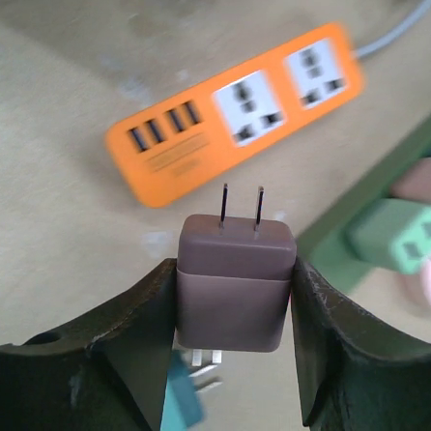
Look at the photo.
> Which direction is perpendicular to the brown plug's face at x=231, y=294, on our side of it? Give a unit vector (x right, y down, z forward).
x=0.00, y=0.40, z=-0.92
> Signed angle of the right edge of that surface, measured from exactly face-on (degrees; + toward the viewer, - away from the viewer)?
-3
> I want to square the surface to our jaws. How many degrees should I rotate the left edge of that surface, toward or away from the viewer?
Turn it away from the viewer by 5°
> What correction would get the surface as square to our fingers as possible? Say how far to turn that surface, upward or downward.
Turn it down by 26°
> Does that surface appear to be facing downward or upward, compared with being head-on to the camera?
Down
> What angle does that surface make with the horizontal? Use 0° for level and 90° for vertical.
24°
